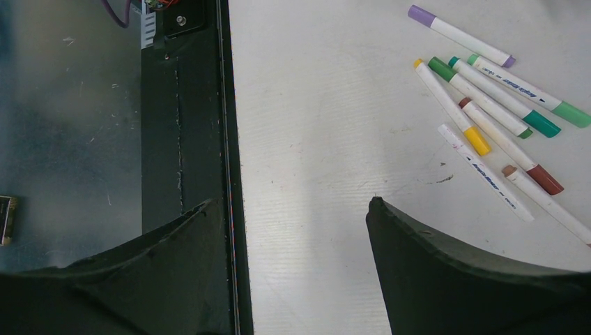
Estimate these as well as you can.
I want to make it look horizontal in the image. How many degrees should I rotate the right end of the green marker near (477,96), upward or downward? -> Turn it 38° up.
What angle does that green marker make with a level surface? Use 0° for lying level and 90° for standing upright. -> 1°.
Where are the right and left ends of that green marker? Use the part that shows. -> (529,136) and (430,60)
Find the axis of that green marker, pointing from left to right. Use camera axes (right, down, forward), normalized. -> x=0.64, y=0.70, z=-0.32
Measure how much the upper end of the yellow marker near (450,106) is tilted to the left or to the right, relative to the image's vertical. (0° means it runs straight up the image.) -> 38° left.
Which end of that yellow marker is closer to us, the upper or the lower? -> Lower.
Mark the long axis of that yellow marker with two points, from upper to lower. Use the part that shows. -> (415,61) and (487,153)
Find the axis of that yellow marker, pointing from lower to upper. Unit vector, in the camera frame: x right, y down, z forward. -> x=-0.48, y=-0.83, z=0.27
